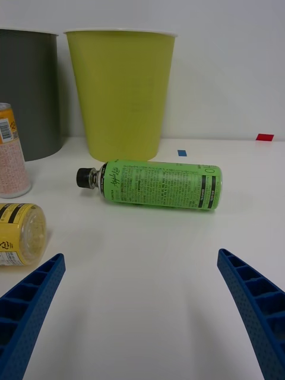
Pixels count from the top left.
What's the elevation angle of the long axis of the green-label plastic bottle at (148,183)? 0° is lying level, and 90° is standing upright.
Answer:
1°
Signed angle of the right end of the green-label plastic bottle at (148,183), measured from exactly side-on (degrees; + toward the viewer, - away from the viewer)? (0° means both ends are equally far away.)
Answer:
4
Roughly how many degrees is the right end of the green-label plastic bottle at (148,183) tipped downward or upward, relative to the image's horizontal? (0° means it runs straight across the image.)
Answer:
3° downward
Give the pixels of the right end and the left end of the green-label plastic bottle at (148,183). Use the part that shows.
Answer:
(221,187) and (77,179)
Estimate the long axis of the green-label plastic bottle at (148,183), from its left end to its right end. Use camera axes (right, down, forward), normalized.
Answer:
x=0.99, y=0.06, z=-0.09
